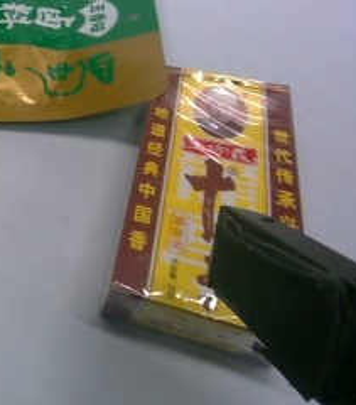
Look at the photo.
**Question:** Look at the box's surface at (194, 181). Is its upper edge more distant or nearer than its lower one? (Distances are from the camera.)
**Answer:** More distant

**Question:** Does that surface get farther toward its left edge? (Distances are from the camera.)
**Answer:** No

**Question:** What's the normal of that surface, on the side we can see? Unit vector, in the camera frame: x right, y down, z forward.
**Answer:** (0.28, -0.55, -0.79)

